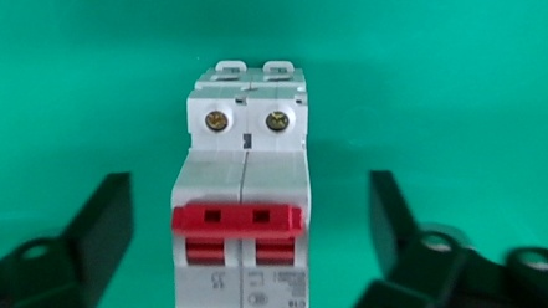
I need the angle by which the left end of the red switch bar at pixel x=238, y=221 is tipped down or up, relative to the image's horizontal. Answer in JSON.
{"direction": "none", "degrees": 0}
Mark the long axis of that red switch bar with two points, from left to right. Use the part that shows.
x=171, y=221 and x=303, y=221
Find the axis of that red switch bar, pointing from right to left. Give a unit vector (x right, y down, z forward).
x=-1.00, y=-0.01, z=-0.03
